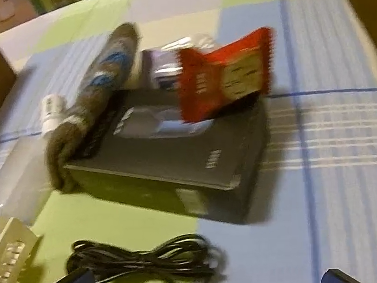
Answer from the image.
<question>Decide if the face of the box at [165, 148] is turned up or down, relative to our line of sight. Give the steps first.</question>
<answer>Normal (right, down, forward): x=-0.29, y=-0.63, z=-0.72
Result: Up</answer>
